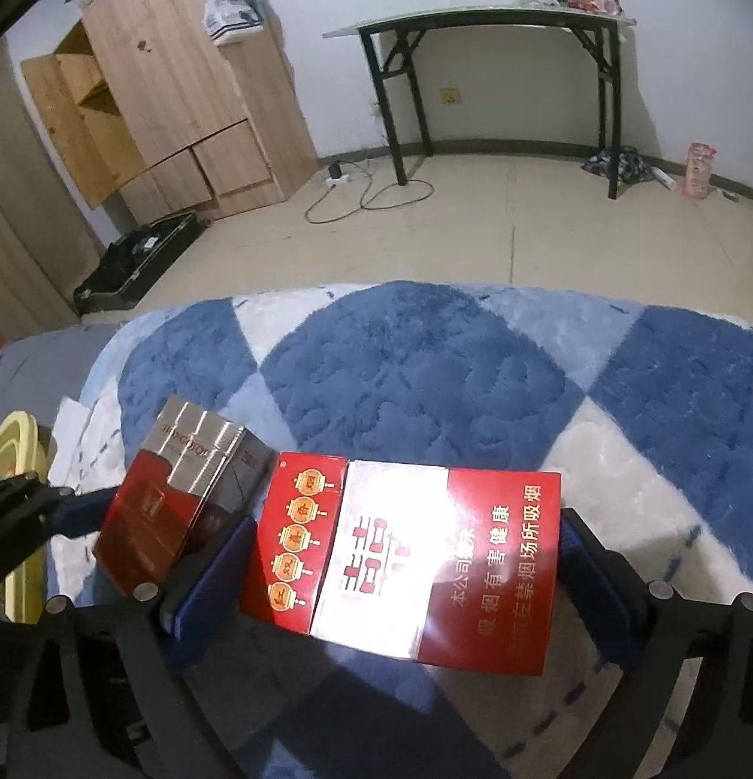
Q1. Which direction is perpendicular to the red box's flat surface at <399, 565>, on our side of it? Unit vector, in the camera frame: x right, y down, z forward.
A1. x=-0.21, y=-0.57, z=-0.80

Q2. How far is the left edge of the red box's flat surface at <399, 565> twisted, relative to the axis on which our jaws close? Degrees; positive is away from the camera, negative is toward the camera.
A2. 10

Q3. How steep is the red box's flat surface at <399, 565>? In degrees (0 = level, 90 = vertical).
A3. 4 degrees.

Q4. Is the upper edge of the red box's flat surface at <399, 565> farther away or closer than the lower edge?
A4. Farther away.

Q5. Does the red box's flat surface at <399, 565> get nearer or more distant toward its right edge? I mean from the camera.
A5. Nearer.

